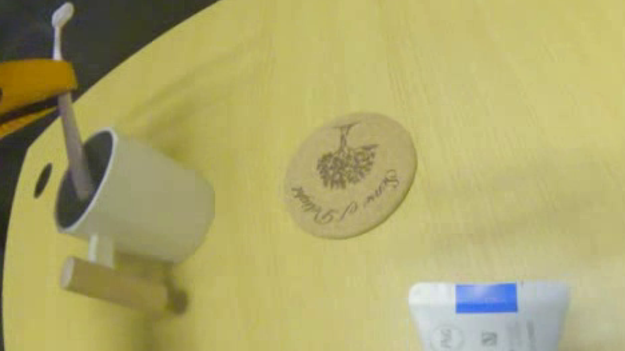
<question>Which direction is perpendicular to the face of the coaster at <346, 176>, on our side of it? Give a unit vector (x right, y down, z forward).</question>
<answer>x=-0.46, y=-0.49, z=-0.74</answer>
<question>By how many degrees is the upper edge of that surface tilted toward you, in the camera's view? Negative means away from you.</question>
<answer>-32</answer>
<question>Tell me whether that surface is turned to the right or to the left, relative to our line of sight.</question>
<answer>to the left</answer>
